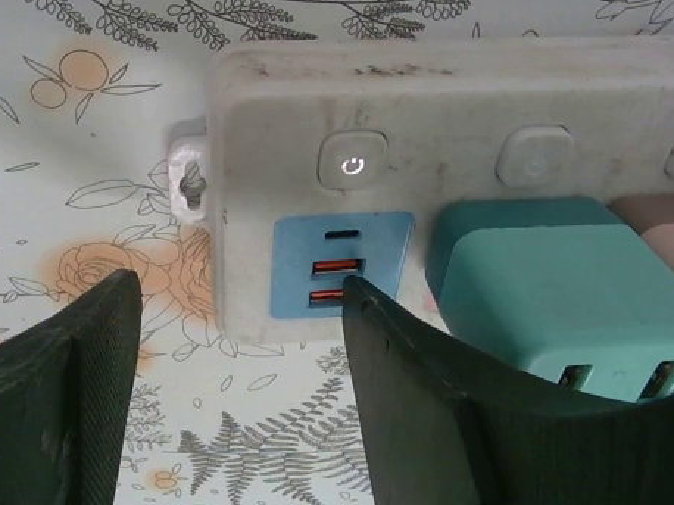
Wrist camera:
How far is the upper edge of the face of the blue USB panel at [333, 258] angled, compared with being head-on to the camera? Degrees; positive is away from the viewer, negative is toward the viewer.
-42

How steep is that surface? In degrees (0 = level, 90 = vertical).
1°

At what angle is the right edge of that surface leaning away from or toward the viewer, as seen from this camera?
16° away

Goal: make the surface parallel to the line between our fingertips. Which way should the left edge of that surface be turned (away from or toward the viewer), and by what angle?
turn it 6° away from the viewer

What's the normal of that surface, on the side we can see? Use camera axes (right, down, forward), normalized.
x=0.22, y=0.65, z=-0.73

